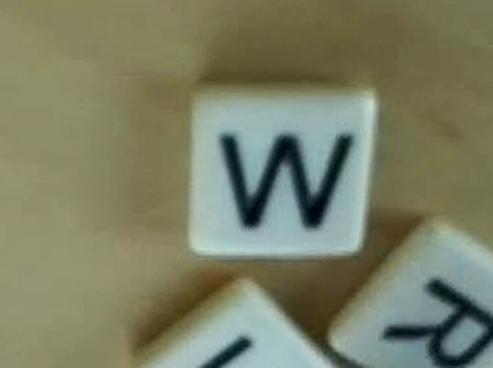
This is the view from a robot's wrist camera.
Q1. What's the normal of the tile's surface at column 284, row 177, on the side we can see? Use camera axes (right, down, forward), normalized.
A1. x=0.08, y=0.46, z=-0.88

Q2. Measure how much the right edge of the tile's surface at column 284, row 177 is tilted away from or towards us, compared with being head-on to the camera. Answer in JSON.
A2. {"direction": "away", "degrees": 6}

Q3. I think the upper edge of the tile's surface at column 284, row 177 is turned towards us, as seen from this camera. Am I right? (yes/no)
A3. yes

